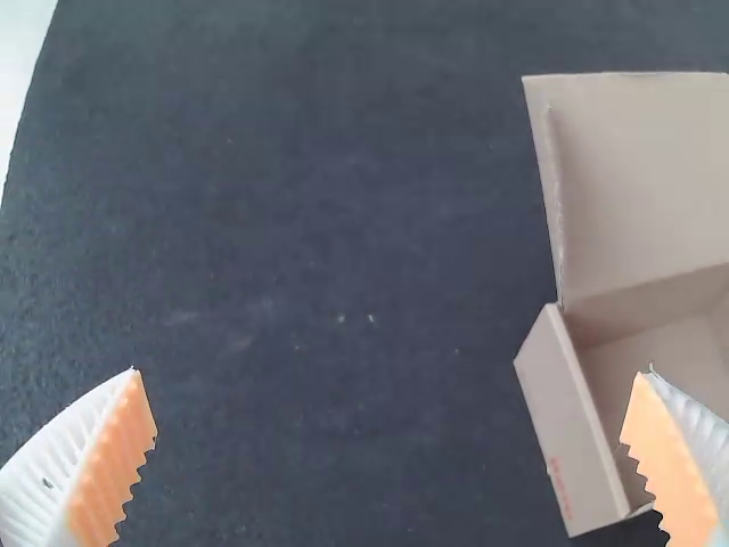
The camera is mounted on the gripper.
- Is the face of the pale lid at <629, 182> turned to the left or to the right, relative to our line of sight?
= Right
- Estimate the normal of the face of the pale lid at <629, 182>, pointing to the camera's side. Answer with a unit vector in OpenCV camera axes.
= [0.15, 0.06, -0.99]
